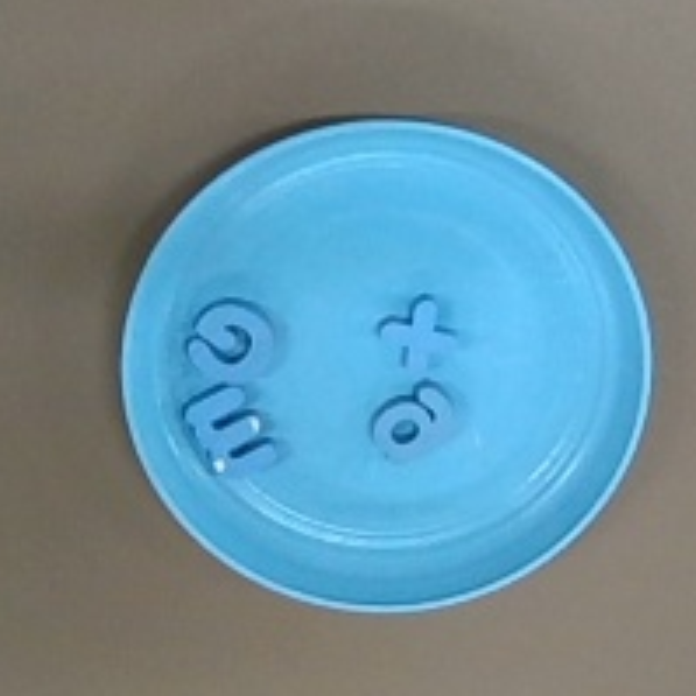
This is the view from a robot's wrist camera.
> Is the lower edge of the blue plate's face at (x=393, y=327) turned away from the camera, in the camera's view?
yes
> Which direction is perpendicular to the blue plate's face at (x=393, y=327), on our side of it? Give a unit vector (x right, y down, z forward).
x=-0.02, y=0.35, z=-0.94
